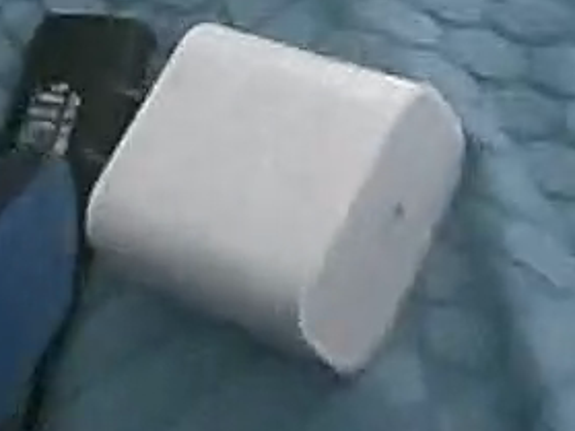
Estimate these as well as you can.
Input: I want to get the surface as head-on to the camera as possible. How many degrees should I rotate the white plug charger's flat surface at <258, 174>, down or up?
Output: Turn it 18° down
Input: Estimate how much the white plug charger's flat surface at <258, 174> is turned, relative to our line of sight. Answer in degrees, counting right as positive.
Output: -18
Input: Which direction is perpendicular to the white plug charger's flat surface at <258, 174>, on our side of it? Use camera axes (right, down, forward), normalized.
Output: x=-0.28, y=-0.27, z=-0.92
